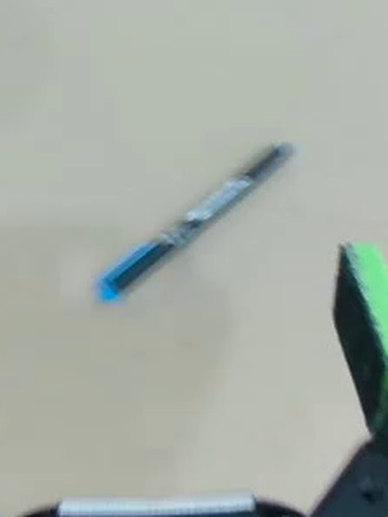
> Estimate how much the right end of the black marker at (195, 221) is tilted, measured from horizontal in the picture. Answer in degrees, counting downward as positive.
-37
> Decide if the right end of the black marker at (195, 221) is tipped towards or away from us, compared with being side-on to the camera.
away
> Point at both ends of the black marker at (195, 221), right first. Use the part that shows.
(291, 145) and (97, 294)
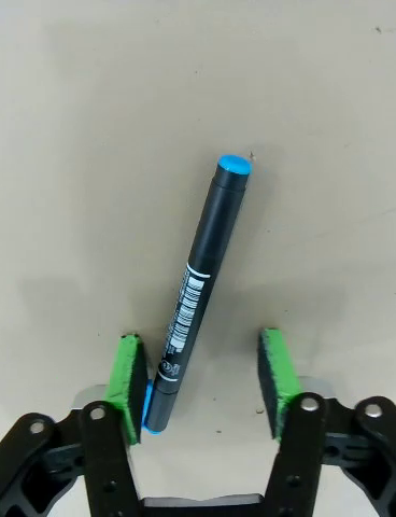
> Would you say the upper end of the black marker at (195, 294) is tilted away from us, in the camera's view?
no
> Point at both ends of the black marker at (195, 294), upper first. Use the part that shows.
(236, 156) and (152, 432)
